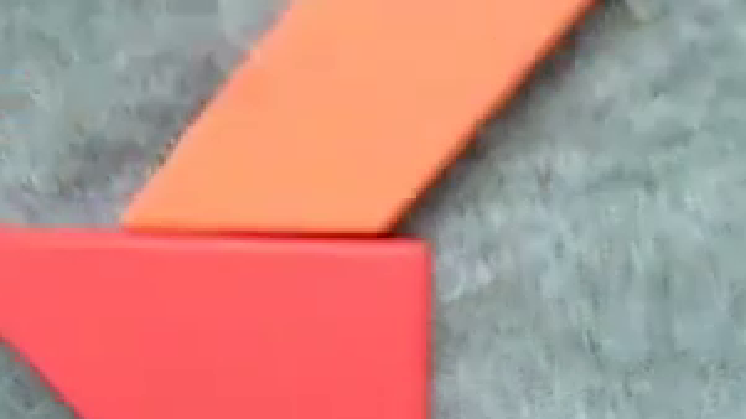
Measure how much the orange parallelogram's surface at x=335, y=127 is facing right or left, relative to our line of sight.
6 degrees left
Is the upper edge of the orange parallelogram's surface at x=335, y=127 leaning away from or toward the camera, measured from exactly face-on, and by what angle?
5 degrees away
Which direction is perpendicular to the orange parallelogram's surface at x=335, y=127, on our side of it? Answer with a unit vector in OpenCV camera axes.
[-0.08, -0.02, -1.00]
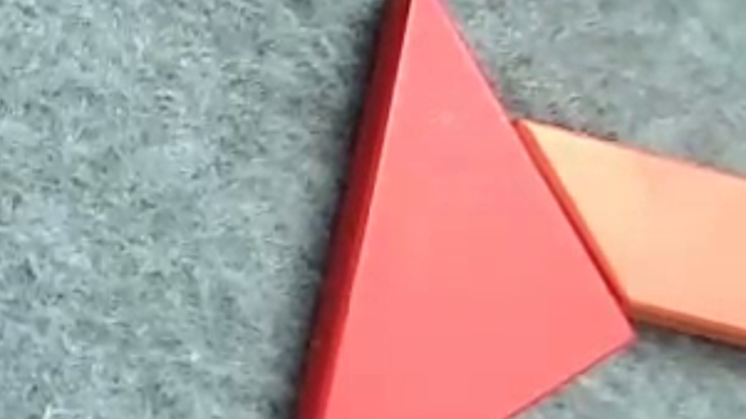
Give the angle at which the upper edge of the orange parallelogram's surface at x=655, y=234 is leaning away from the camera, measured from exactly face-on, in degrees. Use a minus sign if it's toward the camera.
15
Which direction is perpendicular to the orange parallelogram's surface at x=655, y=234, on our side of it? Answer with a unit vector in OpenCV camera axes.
[0.45, -0.23, -0.86]
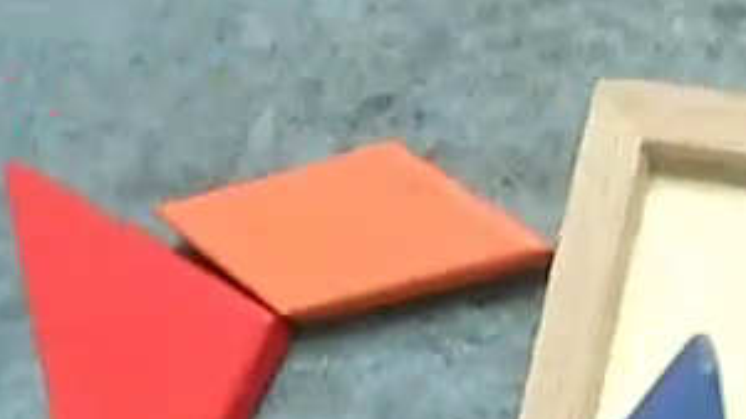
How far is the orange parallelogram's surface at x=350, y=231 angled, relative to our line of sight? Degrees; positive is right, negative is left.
-28
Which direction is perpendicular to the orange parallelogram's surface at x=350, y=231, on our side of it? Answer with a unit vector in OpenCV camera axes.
[-0.44, -0.28, -0.85]
